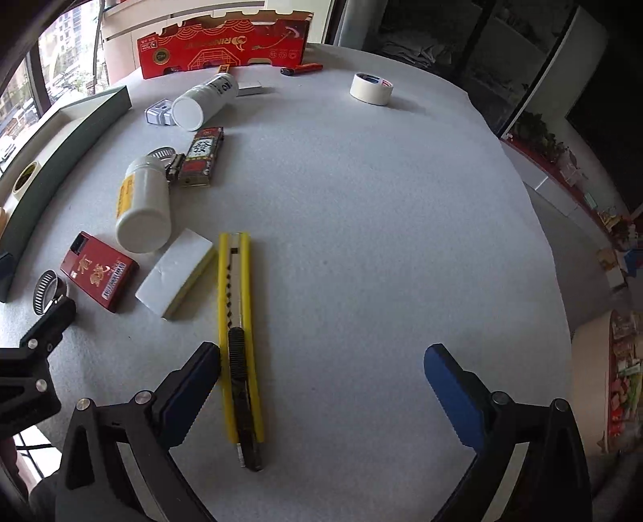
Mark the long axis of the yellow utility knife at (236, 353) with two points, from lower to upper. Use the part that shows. (252, 471) and (235, 232)
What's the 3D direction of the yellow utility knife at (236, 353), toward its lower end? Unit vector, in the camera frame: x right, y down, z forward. x=0.14, y=0.88, z=-0.46
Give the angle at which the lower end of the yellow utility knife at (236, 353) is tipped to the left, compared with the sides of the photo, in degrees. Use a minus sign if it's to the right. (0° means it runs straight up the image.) -4
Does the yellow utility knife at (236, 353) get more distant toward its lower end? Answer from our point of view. no
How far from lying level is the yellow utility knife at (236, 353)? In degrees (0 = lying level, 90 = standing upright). 0°
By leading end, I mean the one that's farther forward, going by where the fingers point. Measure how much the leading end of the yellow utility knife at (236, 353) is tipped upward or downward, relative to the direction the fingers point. up by 51°
